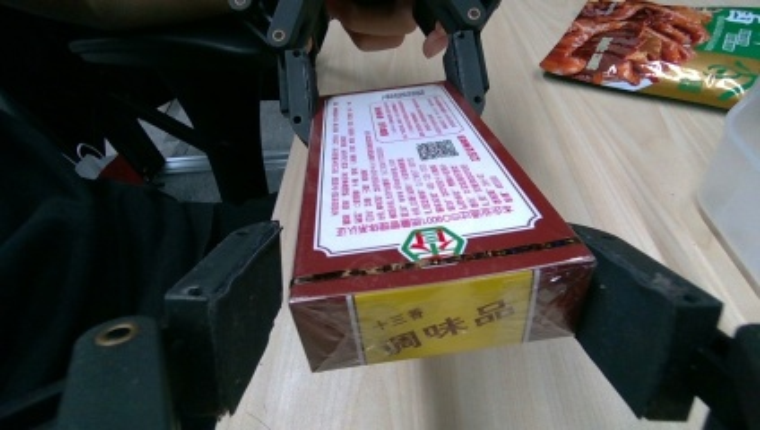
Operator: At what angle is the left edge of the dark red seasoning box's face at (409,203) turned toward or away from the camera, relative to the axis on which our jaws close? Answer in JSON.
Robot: {"direction": "away", "degrees": 5}
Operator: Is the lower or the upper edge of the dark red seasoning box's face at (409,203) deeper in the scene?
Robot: the upper edge
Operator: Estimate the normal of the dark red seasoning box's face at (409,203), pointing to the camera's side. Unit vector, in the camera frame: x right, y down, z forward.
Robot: x=-0.08, y=-0.78, z=-0.62
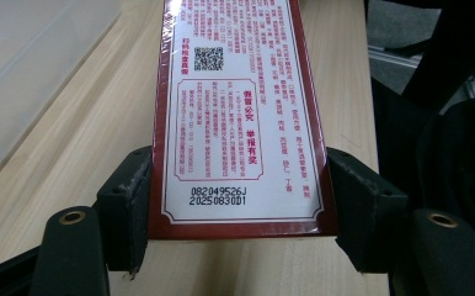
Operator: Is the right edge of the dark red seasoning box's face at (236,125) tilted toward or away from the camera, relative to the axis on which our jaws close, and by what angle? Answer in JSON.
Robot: {"direction": "none", "degrees": 0}
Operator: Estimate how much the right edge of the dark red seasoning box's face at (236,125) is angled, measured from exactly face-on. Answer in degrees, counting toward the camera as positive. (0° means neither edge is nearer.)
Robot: -5
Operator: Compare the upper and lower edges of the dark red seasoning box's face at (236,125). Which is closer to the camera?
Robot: the lower edge
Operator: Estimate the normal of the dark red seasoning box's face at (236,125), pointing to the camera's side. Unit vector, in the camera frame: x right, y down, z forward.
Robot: x=0.08, y=-0.34, z=-0.94
